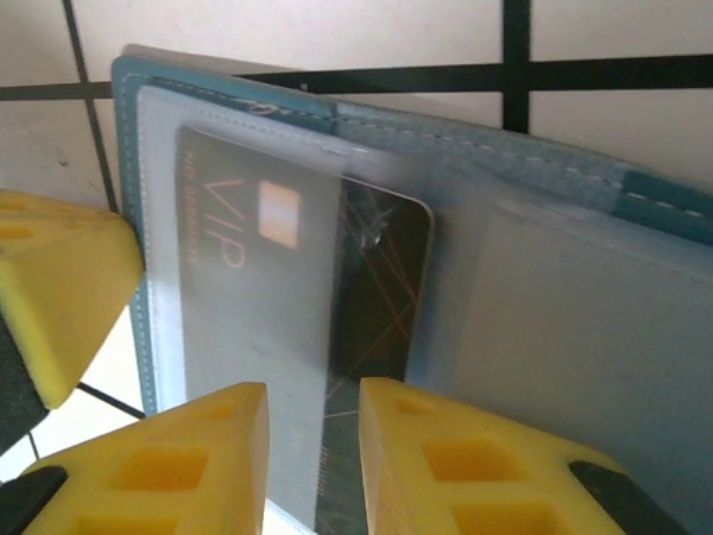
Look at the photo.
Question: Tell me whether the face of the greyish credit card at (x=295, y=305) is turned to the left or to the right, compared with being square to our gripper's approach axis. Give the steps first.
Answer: Normal (right, down, forward): x=-0.54, y=0.37, z=-0.75
Fingers: x=-0.08, y=-0.54, z=0.84
Result: to the left

